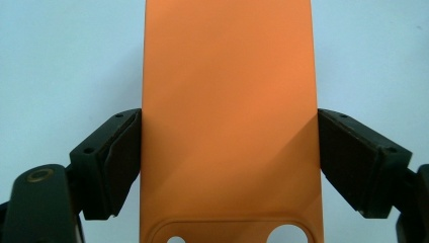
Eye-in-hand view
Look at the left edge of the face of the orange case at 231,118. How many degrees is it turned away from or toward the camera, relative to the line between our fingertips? Toward by 2 degrees.
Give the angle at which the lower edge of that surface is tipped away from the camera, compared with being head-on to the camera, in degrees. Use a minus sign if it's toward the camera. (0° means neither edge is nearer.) -5
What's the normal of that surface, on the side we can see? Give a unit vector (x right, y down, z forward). (0.03, -0.08, -1.00)
